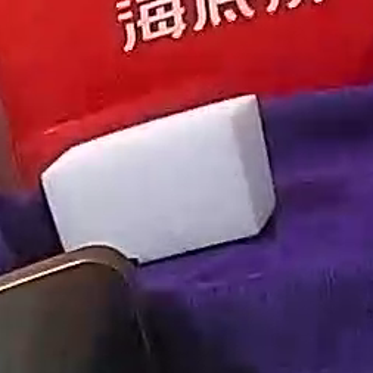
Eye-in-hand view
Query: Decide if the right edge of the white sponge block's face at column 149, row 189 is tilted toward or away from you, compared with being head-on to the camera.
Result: toward
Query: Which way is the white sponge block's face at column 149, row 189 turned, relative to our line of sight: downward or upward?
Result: down
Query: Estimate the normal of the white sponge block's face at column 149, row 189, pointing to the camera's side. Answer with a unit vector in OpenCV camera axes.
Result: [-0.28, 0.27, -0.92]
